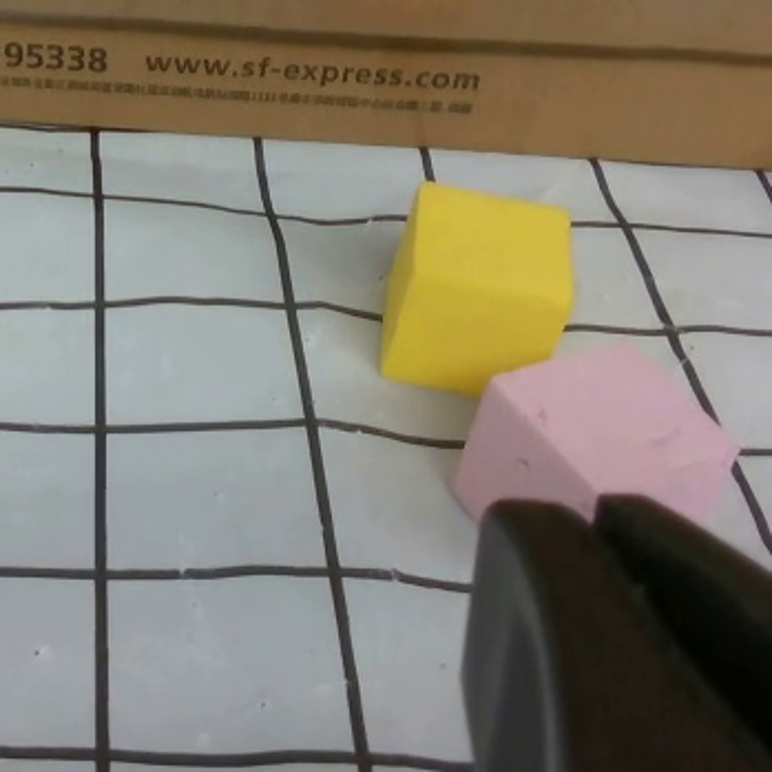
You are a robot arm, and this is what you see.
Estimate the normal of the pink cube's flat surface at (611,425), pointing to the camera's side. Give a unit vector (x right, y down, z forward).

(0.21, -0.68, -0.70)

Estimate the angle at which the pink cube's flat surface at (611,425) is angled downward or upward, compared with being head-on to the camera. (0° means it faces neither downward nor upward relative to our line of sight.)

44 degrees up.

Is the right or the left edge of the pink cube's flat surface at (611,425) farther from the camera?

Right.

